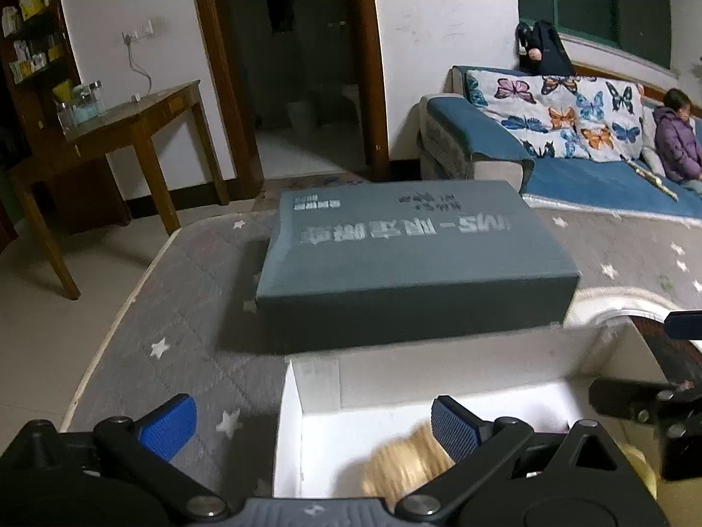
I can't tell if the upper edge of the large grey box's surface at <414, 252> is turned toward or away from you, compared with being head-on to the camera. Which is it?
Away from me

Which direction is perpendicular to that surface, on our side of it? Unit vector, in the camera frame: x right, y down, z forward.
(-0.08, -0.81, -0.58)

